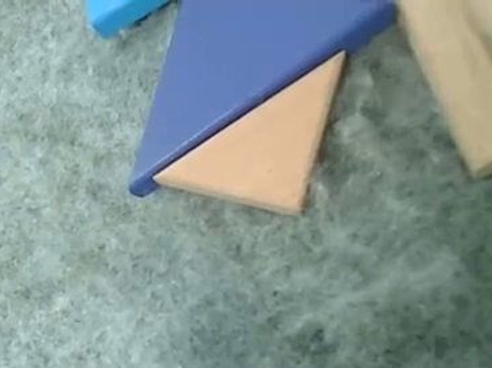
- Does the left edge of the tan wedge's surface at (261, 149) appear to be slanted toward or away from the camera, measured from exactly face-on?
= Away
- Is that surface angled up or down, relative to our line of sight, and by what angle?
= Up by 16°
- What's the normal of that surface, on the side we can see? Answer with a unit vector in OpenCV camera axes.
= x=-0.24, y=-0.22, z=-0.95
